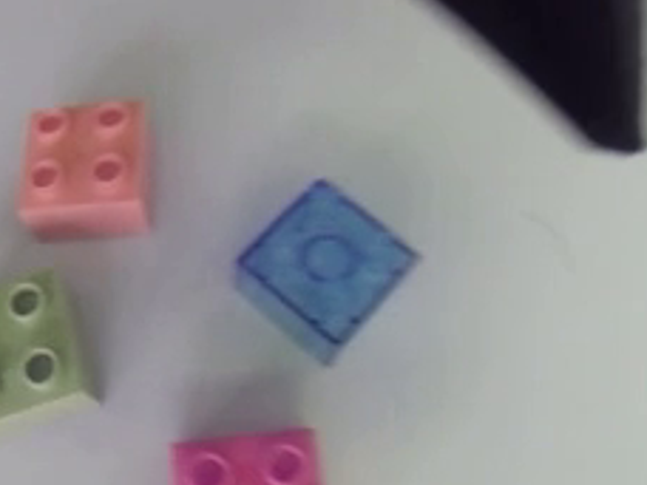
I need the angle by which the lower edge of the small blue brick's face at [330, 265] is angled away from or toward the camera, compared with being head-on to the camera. toward by 22 degrees
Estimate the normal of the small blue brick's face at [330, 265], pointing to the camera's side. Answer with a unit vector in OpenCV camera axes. [0.10, -0.41, -0.91]
